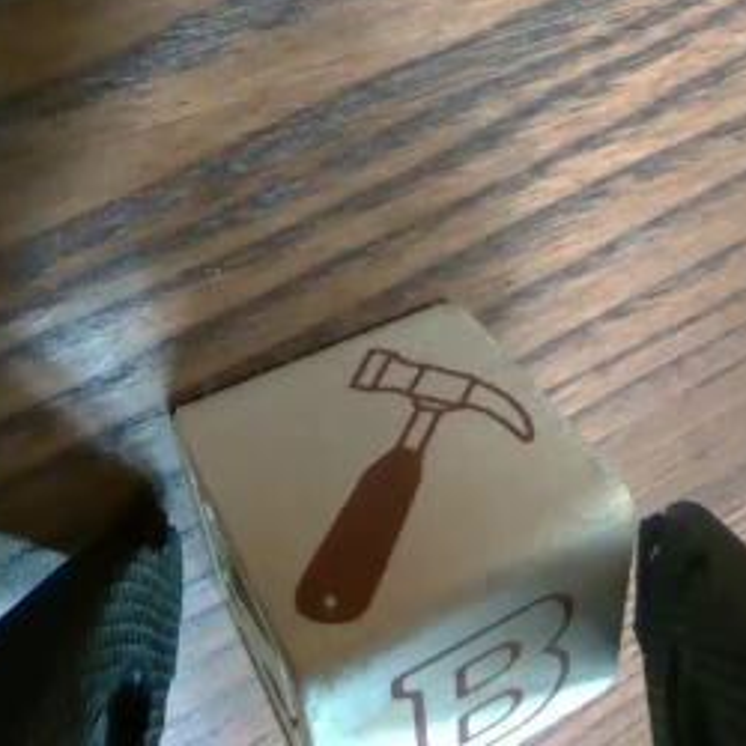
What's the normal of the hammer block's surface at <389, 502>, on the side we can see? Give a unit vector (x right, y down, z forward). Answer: x=-0.10, y=-0.74, z=-0.66
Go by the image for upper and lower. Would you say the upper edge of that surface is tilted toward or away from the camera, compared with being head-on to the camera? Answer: Away.
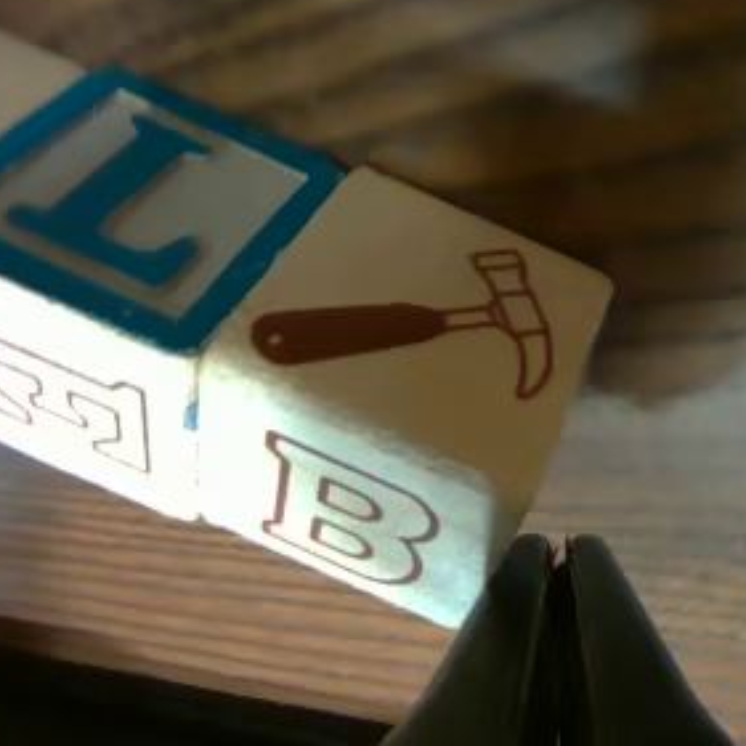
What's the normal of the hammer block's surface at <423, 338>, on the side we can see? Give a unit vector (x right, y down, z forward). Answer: x=0.06, y=-0.53, z=-0.85
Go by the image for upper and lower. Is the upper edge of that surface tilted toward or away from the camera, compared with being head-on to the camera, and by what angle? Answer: Away by 34 degrees.
